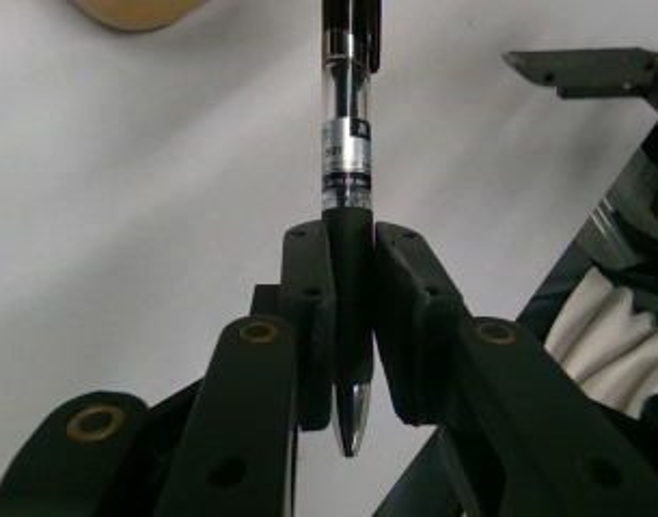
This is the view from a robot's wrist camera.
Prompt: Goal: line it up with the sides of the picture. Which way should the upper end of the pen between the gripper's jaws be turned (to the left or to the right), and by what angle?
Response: turn it 1° to the right

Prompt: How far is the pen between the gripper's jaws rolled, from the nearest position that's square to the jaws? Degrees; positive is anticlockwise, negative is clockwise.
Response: 1

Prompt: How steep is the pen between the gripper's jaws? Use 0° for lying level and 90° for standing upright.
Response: 8°

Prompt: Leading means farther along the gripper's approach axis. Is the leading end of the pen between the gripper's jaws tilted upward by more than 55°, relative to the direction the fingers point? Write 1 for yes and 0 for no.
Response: 1

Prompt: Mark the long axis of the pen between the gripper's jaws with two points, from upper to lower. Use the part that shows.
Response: <345, 0> and <354, 455>

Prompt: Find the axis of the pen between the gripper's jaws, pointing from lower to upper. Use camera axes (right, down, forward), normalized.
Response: x=-0.02, y=-1.00, z=-0.01

